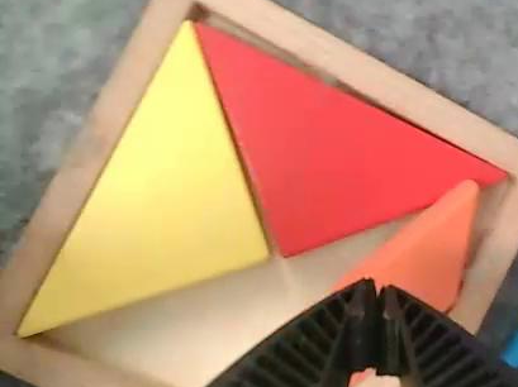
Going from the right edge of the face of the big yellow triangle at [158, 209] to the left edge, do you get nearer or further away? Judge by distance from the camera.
further away

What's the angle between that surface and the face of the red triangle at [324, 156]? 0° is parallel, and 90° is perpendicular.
2°

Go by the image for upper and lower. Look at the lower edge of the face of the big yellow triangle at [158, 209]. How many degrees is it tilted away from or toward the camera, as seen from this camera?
0°

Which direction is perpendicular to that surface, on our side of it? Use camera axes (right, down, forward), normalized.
[-0.19, -0.02, -0.98]

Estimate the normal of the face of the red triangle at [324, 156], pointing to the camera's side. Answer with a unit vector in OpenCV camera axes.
[-0.15, -0.02, -0.99]

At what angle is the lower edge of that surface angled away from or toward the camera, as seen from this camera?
5° toward the camera

